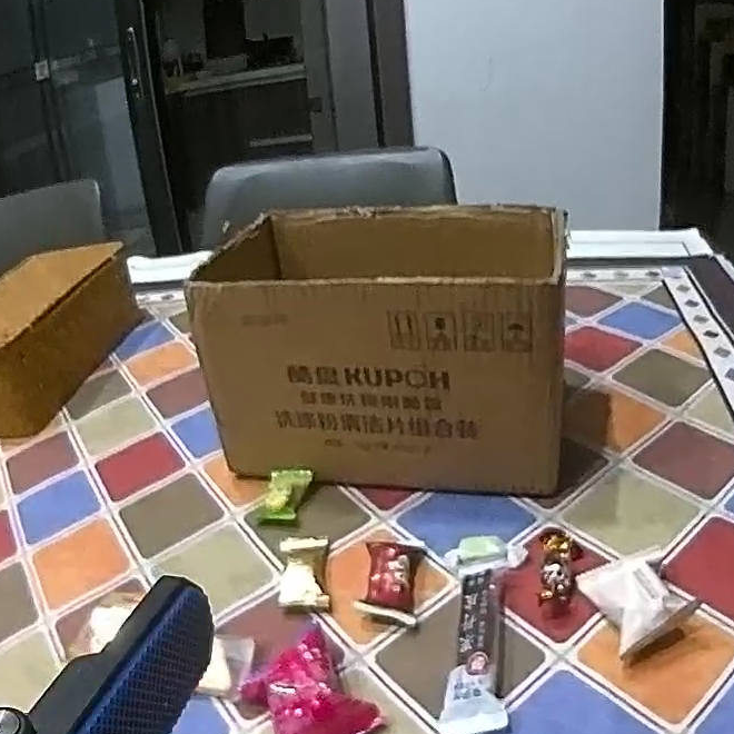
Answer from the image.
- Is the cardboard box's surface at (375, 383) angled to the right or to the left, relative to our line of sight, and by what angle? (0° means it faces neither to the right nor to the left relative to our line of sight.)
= 18 degrees left
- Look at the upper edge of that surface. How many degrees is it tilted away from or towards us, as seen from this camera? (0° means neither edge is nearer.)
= 33 degrees towards
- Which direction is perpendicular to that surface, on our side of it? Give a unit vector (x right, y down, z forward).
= x=-0.27, y=0.51, z=-0.82
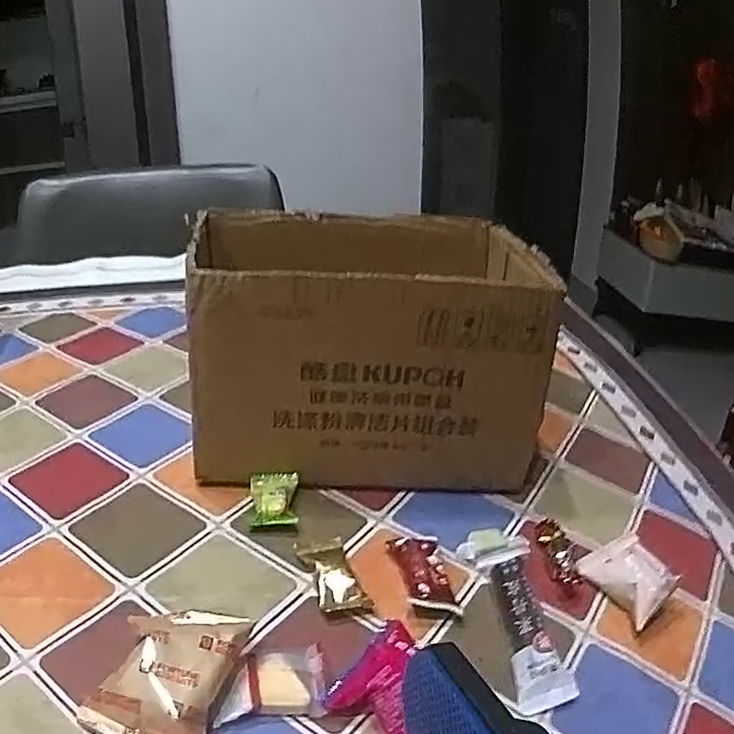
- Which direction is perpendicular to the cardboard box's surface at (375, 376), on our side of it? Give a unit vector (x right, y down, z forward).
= x=0.11, y=0.47, z=-0.87
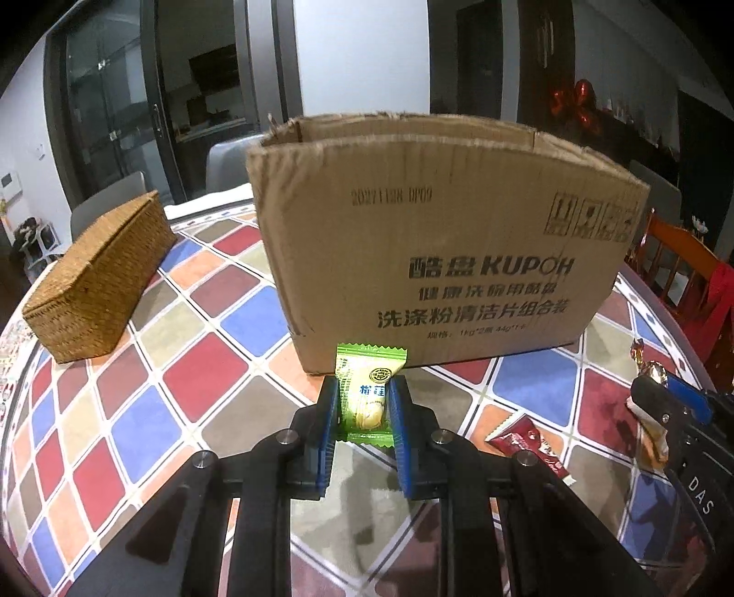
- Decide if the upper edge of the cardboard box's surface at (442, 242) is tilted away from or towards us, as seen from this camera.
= towards
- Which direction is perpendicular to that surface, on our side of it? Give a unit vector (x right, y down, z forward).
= x=0.07, y=0.67, z=-0.74
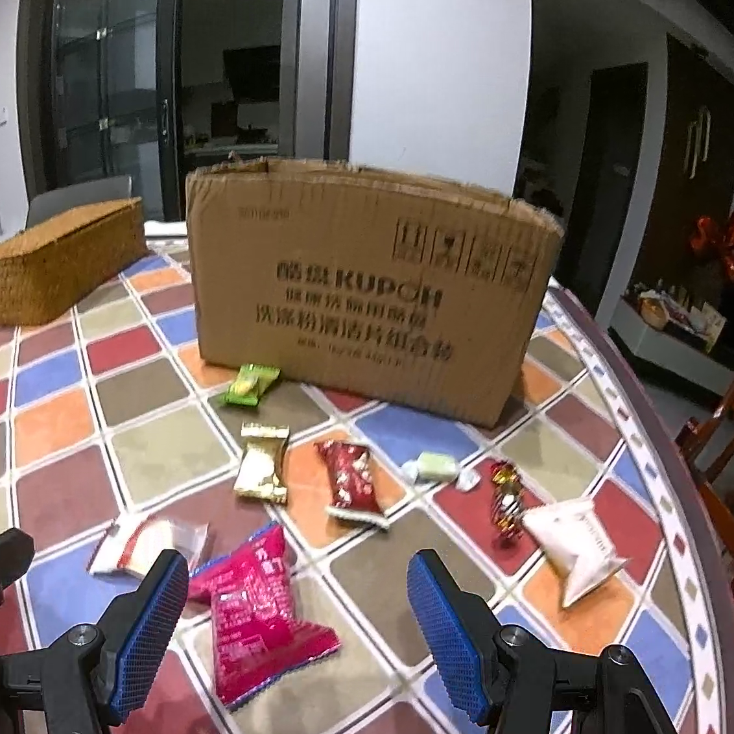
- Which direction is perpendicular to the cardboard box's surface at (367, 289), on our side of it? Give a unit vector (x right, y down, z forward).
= x=-0.19, y=0.53, z=-0.83
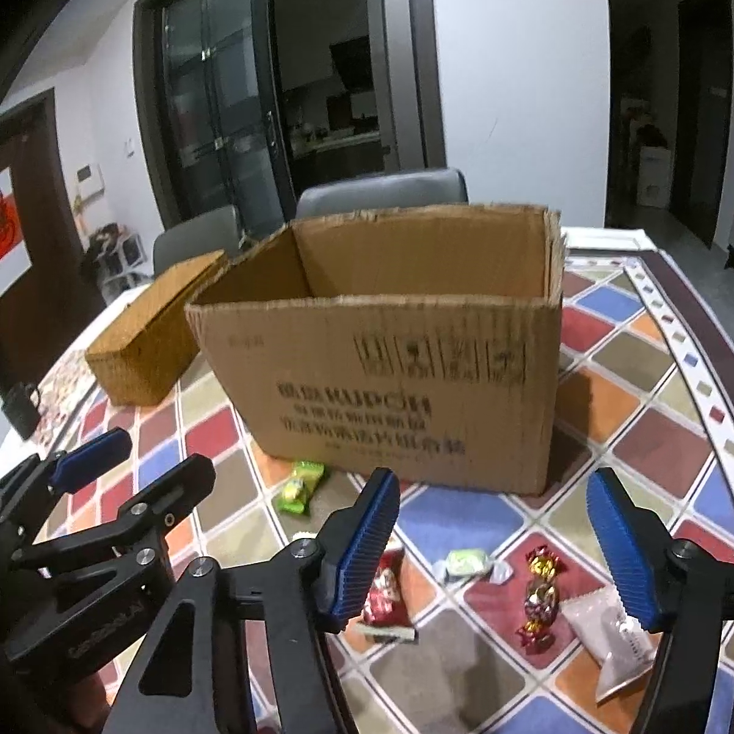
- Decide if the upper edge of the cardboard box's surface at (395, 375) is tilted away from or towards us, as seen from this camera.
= towards
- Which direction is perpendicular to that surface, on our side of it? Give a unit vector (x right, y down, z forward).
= x=-0.38, y=0.65, z=-0.66
